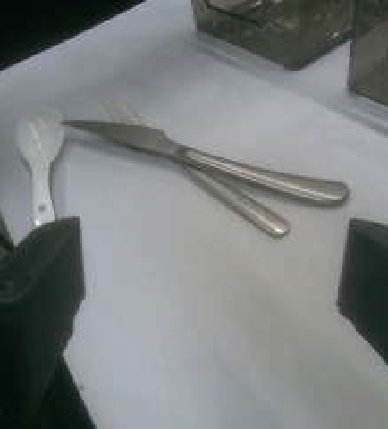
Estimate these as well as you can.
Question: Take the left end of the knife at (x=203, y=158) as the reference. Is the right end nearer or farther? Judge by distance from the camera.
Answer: Nearer

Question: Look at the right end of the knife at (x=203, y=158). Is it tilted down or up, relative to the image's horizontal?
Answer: Down

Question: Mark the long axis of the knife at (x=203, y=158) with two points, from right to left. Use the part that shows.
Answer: (x=344, y=203) and (x=65, y=115)

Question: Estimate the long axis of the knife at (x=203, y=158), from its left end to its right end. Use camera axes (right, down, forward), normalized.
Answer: [0.85, 0.34, -0.41]

